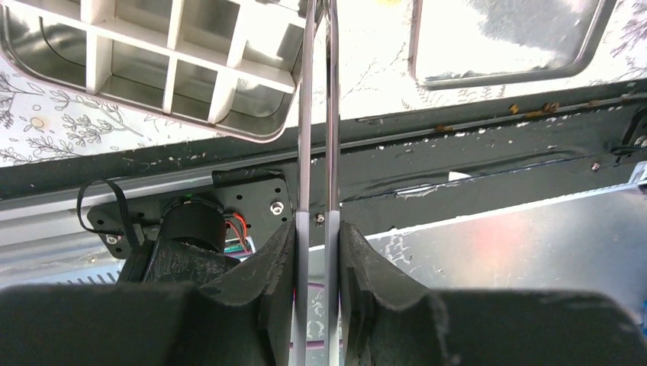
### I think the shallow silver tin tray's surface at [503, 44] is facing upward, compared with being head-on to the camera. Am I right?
no

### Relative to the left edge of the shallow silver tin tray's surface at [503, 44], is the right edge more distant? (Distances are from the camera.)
yes

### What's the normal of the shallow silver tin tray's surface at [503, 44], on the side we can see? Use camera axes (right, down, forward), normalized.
[0.17, 0.55, -0.82]

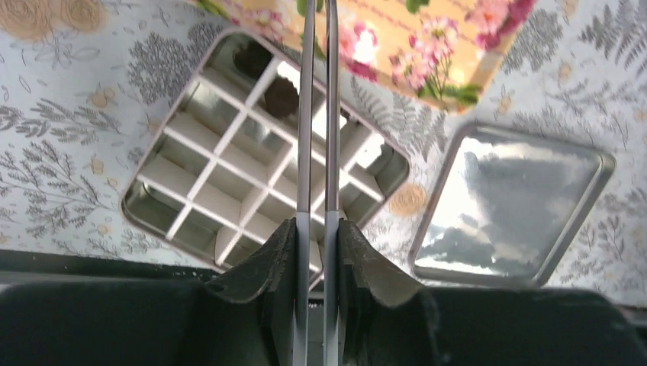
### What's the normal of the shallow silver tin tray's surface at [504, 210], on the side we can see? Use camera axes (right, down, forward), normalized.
[0.08, 0.40, -0.91]

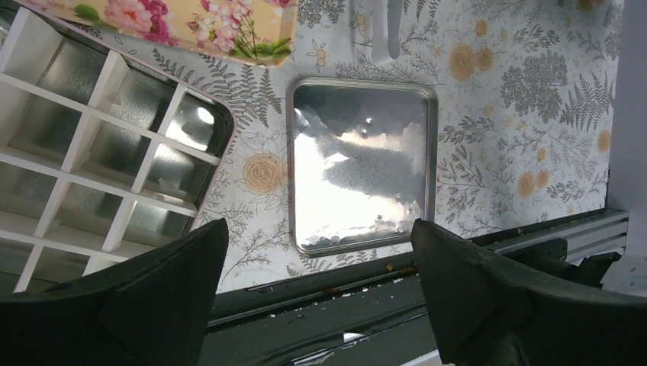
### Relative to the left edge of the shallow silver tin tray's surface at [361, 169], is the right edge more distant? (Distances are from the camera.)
yes

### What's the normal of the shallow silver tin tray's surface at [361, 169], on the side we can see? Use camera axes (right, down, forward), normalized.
[0.41, 0.11, -0.90]

